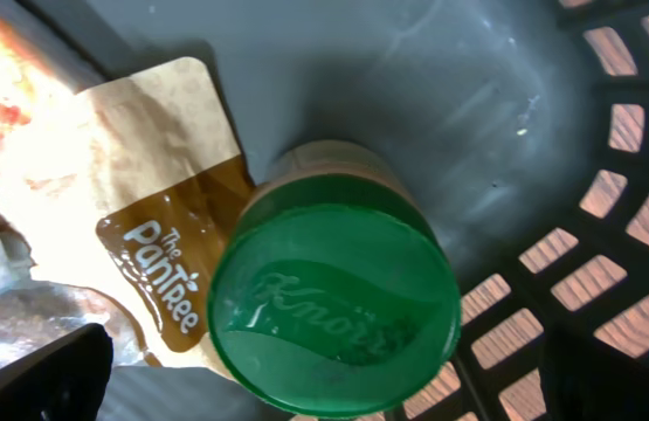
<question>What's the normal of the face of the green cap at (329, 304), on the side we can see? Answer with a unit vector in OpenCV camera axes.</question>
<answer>x=-0.02, y=0.29, z=-0.96</answer>
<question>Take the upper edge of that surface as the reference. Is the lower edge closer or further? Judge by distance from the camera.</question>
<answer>Further.</answer>
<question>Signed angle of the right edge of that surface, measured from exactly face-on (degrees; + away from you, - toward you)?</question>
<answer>-1</answer>
